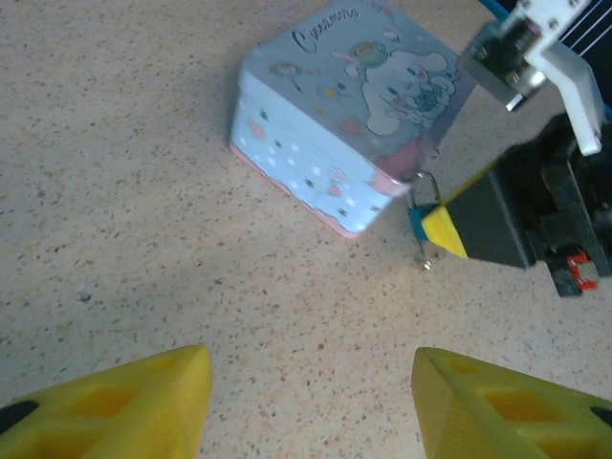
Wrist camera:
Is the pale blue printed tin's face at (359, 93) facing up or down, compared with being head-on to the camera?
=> Up.
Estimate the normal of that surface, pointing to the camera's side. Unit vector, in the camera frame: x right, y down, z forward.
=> [0.29, -0.46, -0.84]
